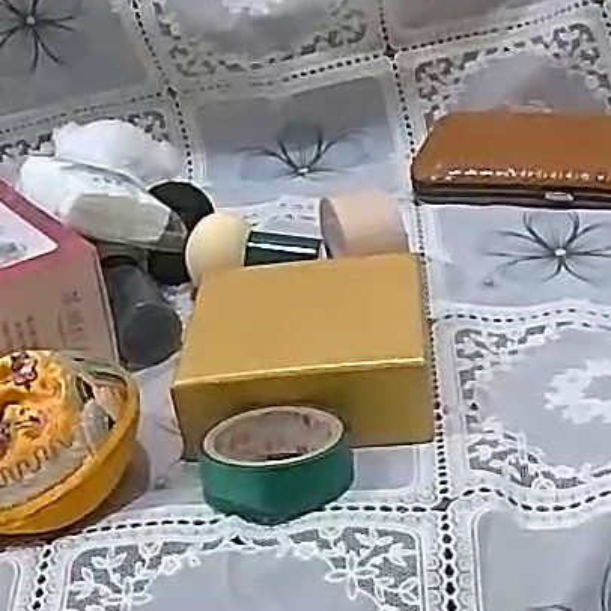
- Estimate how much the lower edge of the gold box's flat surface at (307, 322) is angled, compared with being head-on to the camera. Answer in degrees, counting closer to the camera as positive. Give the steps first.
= Normal (right, down, forward): [-0.14, -0.86, -0.49]
Result: 60
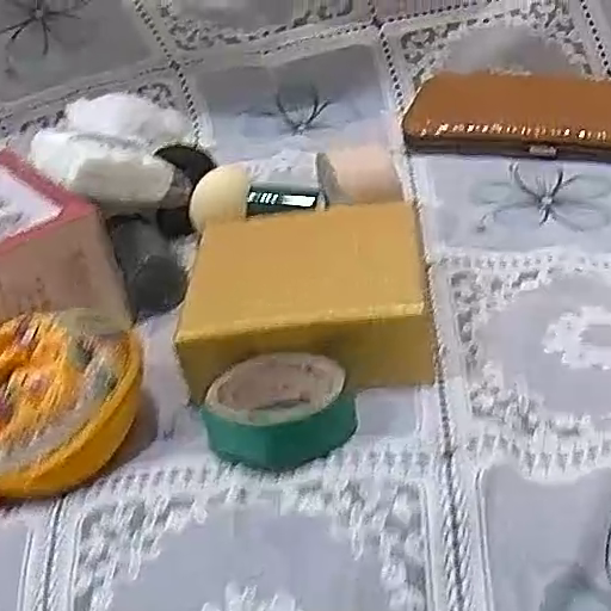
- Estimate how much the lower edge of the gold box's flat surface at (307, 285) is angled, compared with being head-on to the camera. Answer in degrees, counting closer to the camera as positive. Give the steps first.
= Normal (right, down, forward): [-0.17, -0.81, -0.56]
Result: 57
